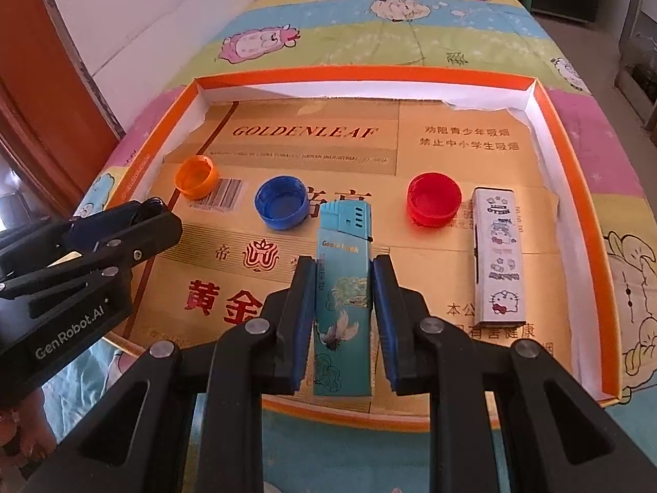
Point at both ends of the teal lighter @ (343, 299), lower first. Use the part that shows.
(342, 396) and (344, 200)
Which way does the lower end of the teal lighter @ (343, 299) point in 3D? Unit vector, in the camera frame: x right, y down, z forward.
(-0.03, 0.92, -0.39)
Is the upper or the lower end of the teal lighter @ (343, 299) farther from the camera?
Upper.
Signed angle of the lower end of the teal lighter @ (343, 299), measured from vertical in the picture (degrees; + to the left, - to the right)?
0
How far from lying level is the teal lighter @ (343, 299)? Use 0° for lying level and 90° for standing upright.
5 degrees.
